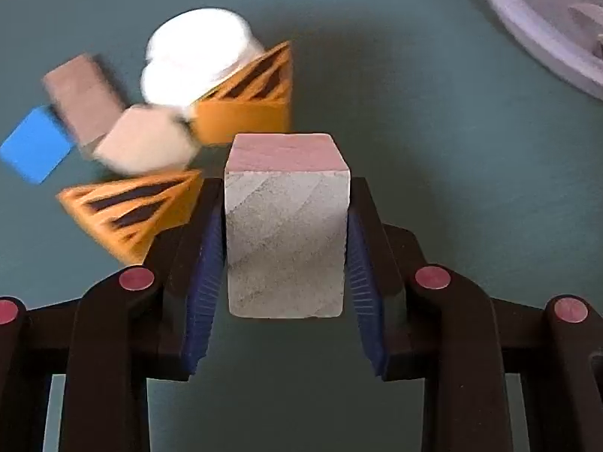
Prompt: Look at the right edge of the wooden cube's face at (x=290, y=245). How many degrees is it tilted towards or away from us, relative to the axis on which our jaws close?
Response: 1° towards

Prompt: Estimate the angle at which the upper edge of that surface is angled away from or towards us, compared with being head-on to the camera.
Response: 30° towards

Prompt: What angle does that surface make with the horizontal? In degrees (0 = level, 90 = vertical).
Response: 52°

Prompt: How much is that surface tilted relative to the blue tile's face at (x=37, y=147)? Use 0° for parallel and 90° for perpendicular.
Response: 39°

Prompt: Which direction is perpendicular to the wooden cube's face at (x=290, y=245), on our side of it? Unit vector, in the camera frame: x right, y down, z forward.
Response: (0.02, 0.46, -0.89)

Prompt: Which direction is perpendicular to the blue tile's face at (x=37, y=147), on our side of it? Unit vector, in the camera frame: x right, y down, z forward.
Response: (0.59, 0.14, -0.79)

